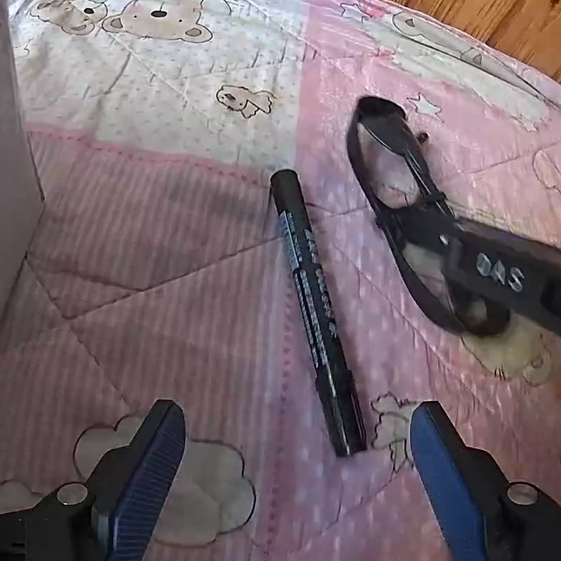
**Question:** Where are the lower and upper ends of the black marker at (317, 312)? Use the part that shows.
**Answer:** (351, 455) and (282, 169)

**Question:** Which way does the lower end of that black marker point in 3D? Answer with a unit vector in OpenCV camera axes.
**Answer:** [0.19, 0.90, -0.39]

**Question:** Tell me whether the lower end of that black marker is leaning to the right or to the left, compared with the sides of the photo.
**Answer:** to the right

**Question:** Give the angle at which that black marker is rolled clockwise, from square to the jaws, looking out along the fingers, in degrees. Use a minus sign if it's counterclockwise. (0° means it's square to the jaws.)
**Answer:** -15

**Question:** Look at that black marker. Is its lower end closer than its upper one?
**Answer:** yep

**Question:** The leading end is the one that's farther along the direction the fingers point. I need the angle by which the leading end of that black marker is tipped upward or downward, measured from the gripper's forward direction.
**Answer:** 53° upward

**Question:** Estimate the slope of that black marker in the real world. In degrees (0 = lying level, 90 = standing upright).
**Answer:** 0°

